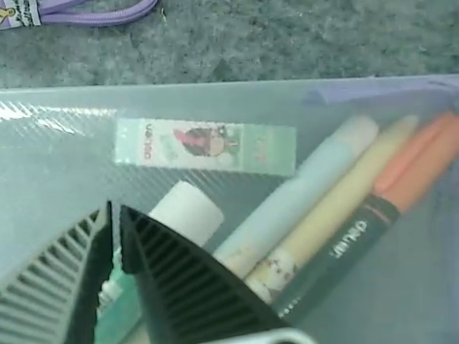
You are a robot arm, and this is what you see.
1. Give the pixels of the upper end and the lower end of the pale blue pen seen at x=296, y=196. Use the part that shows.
x=371, y=119 and x=227, y=269
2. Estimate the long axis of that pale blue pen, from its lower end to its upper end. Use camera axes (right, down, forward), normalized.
x=0.68, y=-0.68, z=0.28
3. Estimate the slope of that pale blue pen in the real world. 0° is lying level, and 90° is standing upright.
0 deg
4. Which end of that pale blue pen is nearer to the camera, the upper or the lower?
the lower end
